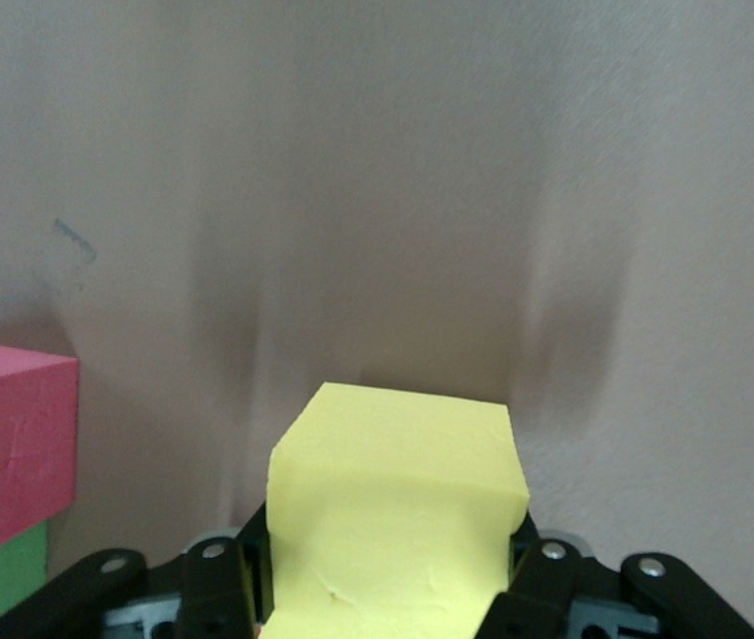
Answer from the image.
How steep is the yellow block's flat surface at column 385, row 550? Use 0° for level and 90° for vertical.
5°.
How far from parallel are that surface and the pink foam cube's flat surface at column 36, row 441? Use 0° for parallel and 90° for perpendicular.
84°.
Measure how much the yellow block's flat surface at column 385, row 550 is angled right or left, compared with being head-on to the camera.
8° left.
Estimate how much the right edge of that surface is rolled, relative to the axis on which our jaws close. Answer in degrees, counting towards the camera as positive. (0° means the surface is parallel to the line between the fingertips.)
2
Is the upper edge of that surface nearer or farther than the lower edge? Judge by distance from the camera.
Nearer.
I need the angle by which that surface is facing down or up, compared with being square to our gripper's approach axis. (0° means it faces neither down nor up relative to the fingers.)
5° down.
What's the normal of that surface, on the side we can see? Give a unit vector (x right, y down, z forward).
(-0.14, 0.16, -0.98)
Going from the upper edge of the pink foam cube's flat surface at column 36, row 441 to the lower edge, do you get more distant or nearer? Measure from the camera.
More distant.
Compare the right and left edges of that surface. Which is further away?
Right.
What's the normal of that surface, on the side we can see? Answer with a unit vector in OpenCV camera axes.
(0.97, 0.15, -0.21)
